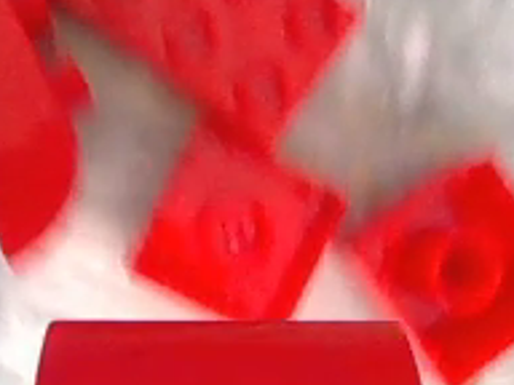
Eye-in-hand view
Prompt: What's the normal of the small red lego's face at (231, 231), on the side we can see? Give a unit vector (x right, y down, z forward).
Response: x=0.26, y=0.01, z=-0.97

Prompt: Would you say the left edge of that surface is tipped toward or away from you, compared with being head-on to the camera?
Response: Toward.

